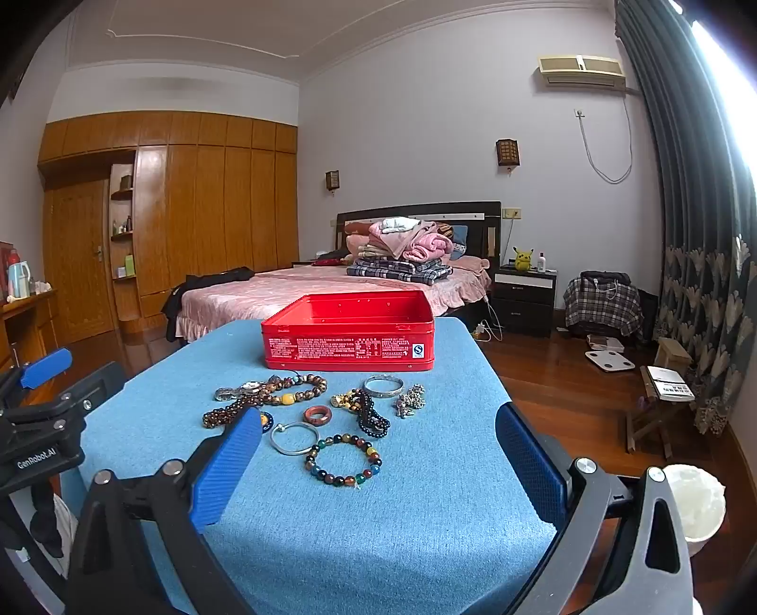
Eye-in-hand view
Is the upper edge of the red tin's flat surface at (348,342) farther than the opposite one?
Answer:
no
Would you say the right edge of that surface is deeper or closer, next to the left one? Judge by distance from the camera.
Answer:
closer
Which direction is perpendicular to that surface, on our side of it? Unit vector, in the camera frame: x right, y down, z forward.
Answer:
[-0.08, 0.22, -0.97]
